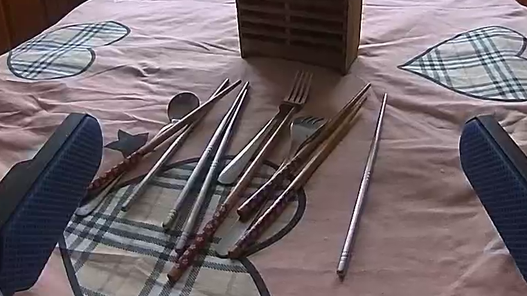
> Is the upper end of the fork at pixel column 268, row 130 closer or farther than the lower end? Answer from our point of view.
Farther
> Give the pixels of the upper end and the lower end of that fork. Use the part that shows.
column 314, row 76 and column 220, row 184
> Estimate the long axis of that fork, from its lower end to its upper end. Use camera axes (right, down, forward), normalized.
(0.46, -0.56, 0.68)
